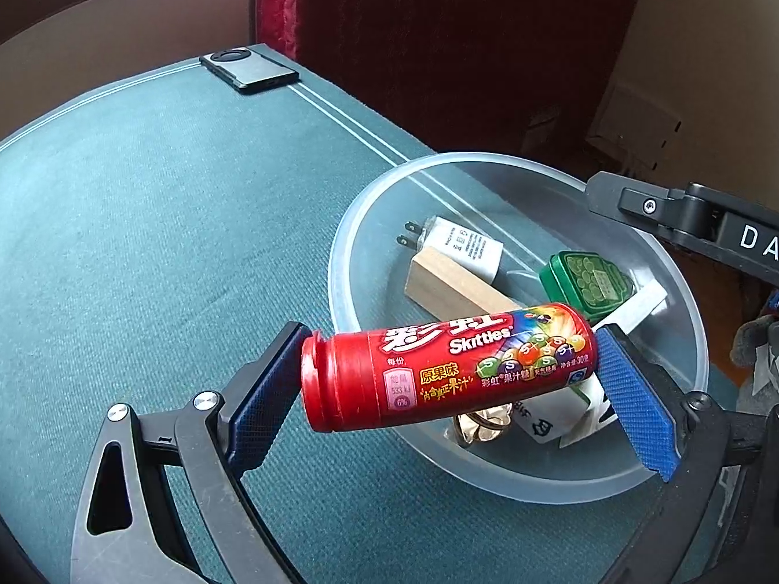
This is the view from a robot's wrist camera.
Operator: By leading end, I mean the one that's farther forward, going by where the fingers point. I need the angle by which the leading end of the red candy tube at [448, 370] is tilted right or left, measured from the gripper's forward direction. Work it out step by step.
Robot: Ends: right [592, 330]; left [301, 393]
Axis, left to right (right, down, forward): [0.99, -0.16, 0.06]
Fingers: [0.15, -0.44, 0.88]
Result: 74 degrees right.
